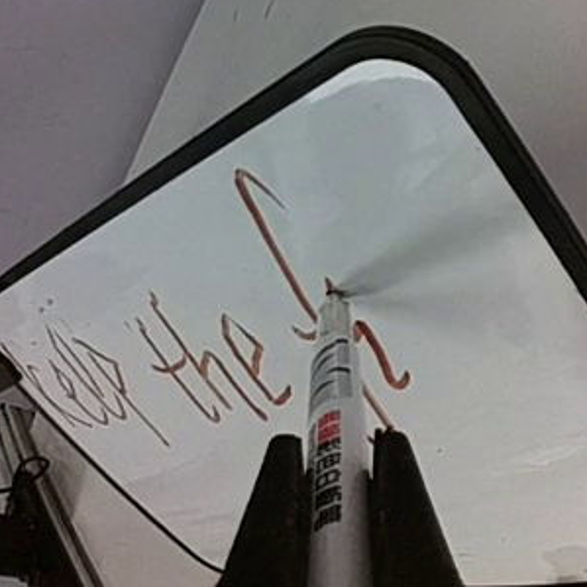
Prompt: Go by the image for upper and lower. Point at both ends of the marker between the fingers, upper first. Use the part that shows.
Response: (335, 291) and (342, 586)

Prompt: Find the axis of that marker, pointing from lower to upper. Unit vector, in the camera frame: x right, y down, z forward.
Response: [0.06, -0.31, 0.95]

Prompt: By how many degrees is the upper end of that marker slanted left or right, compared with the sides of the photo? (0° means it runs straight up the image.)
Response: Left by 1°

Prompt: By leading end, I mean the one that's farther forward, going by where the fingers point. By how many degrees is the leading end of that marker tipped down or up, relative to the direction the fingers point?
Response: Down by 23°

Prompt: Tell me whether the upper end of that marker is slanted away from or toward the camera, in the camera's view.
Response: Away from the camera

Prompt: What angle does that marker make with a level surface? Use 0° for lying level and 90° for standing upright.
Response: 33°

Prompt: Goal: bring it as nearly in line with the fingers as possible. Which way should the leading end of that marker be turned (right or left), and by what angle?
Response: Turn it right by 1°

